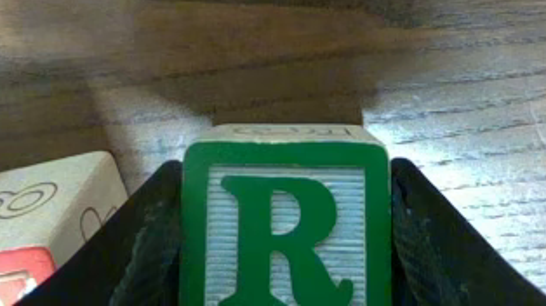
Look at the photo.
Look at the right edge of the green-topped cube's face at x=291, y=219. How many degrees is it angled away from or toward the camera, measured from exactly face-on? 1° toward the camera
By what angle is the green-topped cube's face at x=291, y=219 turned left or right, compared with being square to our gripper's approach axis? 3° left
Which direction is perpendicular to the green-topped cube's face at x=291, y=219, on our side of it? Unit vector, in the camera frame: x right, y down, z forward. x=-0.05, y=0.05, z=-1.00
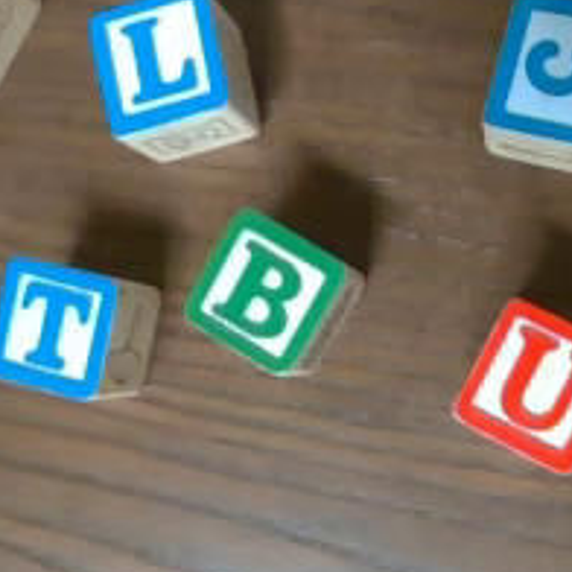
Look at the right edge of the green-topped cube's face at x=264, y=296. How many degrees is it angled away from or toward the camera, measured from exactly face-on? 15° toward the camera
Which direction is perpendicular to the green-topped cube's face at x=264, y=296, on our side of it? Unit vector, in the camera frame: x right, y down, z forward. x=-0.24, y=-0.08, z=-0.97
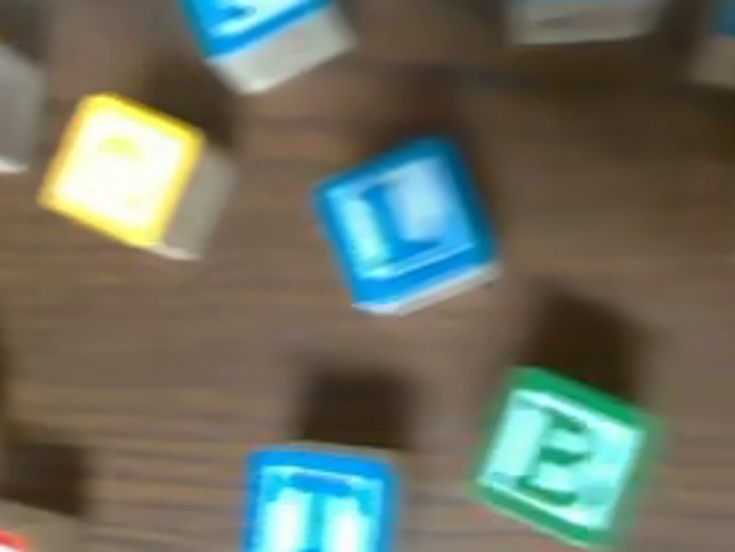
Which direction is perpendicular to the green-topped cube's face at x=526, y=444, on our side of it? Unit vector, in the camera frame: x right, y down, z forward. x=-0.16, y=-0.12, z=-0.98
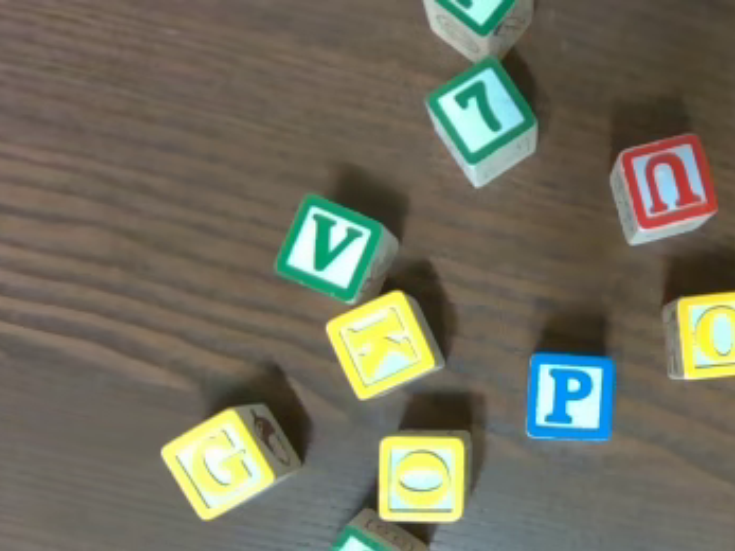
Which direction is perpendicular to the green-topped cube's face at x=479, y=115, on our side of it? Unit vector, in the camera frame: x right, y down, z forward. x=-0.23, y=-0.12, z=-0.97
